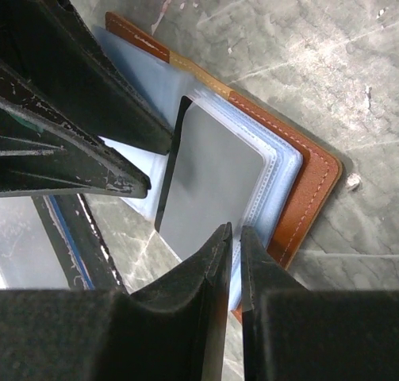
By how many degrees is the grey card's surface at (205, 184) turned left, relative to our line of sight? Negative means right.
49

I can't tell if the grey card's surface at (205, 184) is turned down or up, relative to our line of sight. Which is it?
down

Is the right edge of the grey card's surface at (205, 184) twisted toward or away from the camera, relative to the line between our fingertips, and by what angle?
40° toward the camera

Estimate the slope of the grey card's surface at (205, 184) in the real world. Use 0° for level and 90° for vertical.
0°

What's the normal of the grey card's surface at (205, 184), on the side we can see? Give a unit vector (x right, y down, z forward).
[-0.75, 0.24, -0.62]

